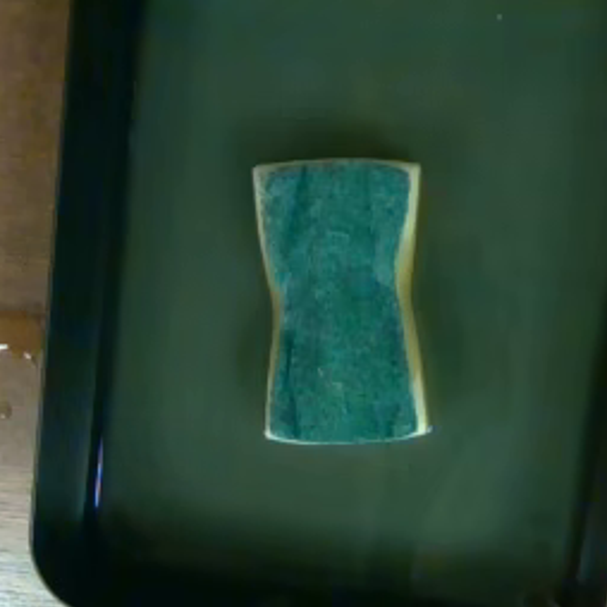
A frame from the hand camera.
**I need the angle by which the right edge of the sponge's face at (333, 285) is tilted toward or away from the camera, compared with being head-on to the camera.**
toward by 11 deg

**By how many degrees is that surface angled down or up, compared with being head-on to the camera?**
0 deg

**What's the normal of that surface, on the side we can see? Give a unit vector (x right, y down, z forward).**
[-0.22, 0.03, -0.97]

